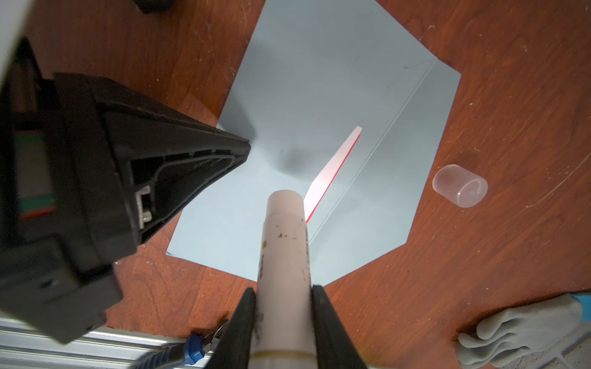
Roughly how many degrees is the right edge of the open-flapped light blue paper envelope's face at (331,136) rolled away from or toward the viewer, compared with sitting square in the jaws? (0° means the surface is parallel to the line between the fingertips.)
away by 6°
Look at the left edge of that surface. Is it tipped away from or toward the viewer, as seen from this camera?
toward
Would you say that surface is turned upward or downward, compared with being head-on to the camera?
down
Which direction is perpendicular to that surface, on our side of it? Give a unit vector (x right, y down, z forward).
x=0.16, y=0.46, z=-0.87
